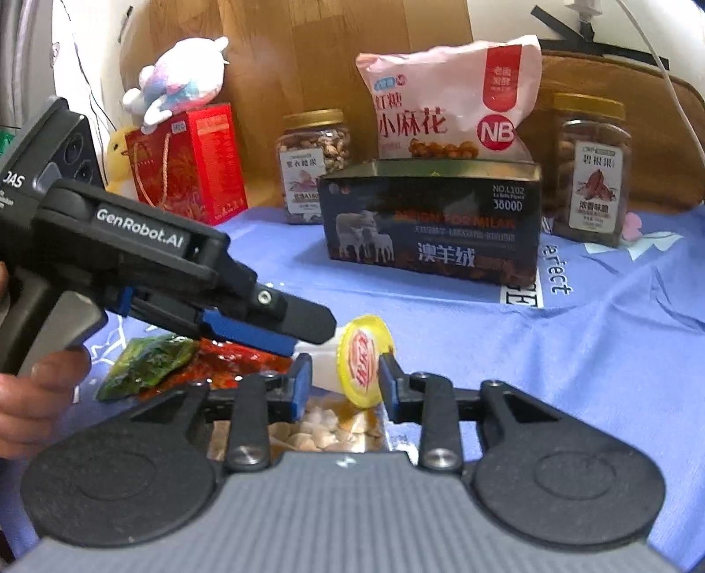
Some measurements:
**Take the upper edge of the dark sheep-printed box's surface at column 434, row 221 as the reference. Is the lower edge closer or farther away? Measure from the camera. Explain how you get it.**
Normal (right, down, forward): (-0.51, 0.45, -0.73)
Result: farther away

